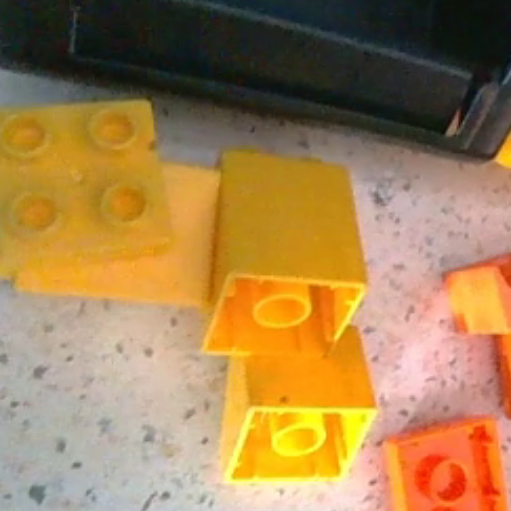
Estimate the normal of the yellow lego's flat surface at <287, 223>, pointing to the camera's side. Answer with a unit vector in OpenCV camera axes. (0.21, -0.61, -0.77)
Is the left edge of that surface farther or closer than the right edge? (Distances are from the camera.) closer
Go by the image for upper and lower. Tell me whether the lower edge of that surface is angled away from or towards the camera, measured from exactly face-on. towards
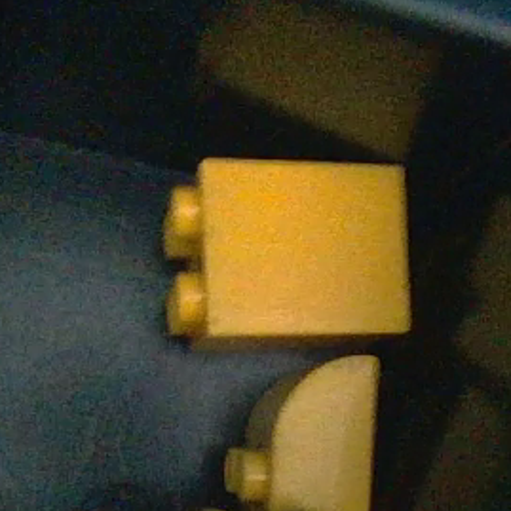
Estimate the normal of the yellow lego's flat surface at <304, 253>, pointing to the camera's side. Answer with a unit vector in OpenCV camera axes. (0.16, -0.20, -0.97)
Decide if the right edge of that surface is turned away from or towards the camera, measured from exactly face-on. away
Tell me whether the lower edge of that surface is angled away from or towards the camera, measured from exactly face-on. towards
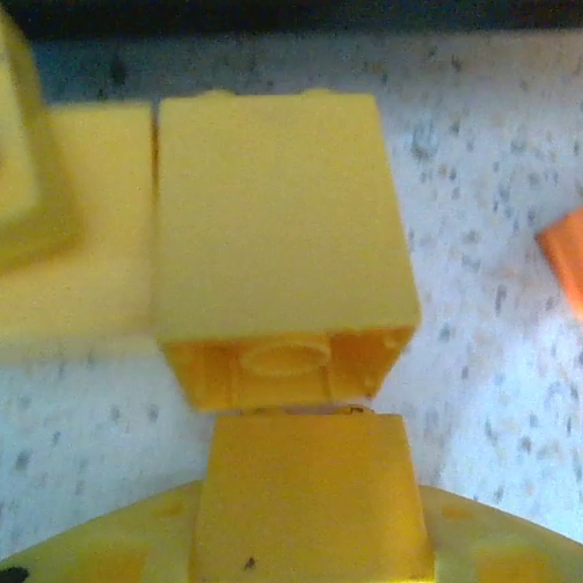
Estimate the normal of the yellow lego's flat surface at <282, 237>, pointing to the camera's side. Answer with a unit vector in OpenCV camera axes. (0.00, -0.38, -0.92)
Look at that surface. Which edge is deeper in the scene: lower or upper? upper
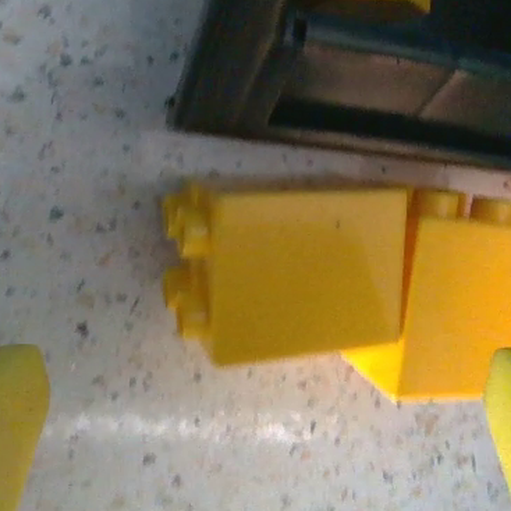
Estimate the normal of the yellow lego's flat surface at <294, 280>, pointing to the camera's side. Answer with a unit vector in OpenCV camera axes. (0.30, 0.23, -0.93)
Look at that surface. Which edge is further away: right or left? right
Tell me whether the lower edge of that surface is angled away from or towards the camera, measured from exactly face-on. away
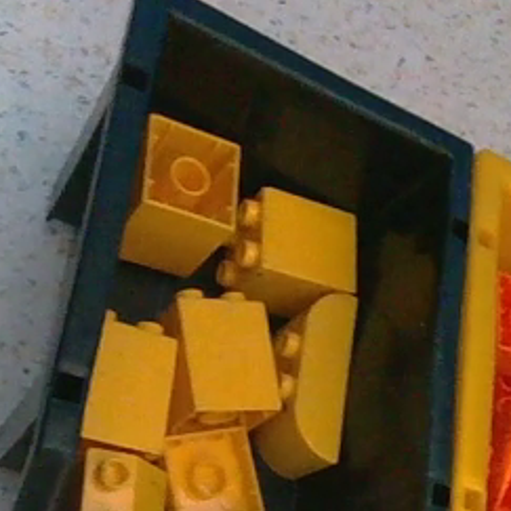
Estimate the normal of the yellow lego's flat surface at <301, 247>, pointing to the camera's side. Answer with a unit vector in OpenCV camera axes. (0.43, -0.39, -0.82)
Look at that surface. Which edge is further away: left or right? right
